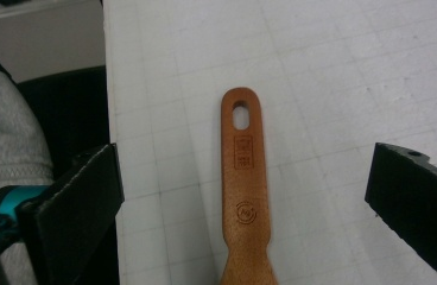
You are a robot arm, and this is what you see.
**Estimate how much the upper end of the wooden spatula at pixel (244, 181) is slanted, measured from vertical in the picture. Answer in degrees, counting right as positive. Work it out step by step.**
Ends: upper (238, 88); lower (250, 284)
Result: -3

